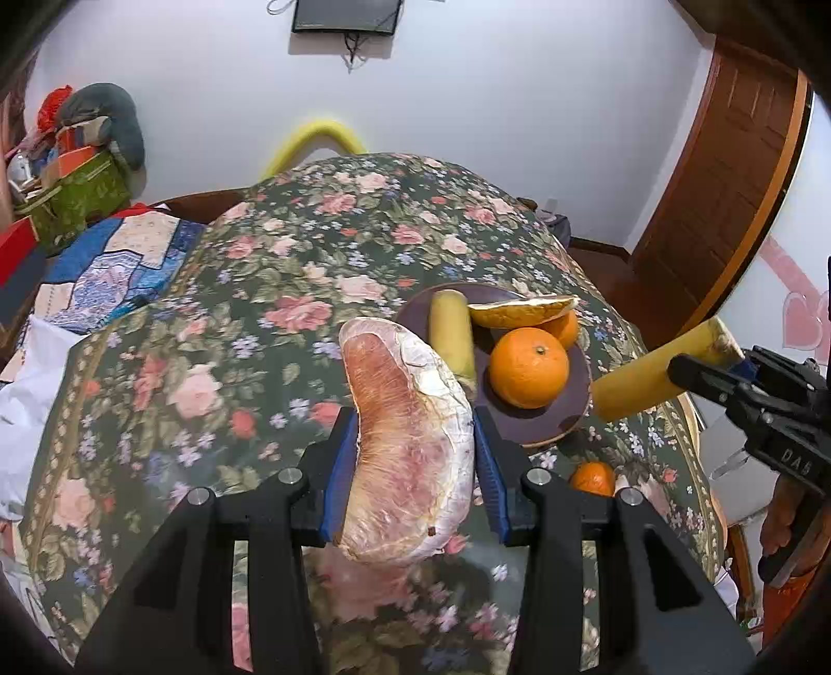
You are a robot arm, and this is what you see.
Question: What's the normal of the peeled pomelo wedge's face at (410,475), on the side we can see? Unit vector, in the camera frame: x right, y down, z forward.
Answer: (-0.26, -0.58, -0.77)

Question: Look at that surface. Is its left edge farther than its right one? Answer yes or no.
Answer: Yes.

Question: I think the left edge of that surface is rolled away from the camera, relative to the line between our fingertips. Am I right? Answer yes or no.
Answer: Yes.

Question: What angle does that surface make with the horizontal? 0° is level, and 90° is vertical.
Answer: 29 degrees.

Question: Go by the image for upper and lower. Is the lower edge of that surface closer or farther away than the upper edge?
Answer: Closer.

